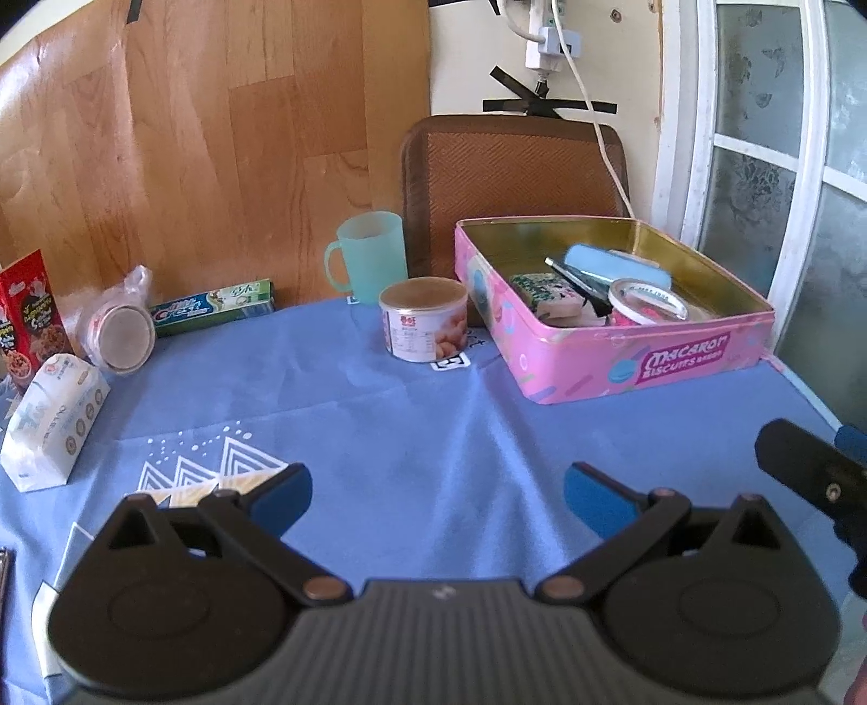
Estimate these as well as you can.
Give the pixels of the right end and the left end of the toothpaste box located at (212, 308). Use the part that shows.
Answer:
(273, 294) and (152, 323)
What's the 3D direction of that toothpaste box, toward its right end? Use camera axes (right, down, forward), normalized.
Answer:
x=0.96, y=-0.18, z=0.22
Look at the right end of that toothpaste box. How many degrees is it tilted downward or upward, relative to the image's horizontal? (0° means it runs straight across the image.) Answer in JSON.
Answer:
{"direction": "up", "degrees": 13}
